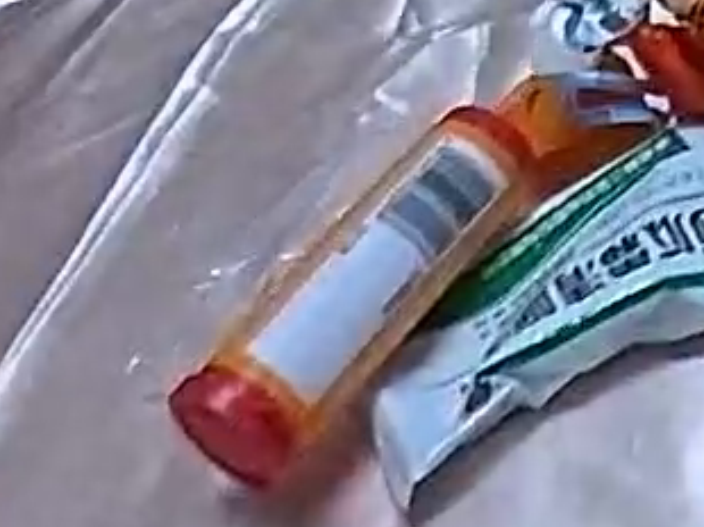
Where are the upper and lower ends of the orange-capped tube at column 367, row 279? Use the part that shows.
column 530, row 106 and column 209, row 458

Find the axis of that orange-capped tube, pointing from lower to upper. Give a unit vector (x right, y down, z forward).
[0.61, -0.65, 0.45]

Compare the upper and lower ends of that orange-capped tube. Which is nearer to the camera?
The lower end

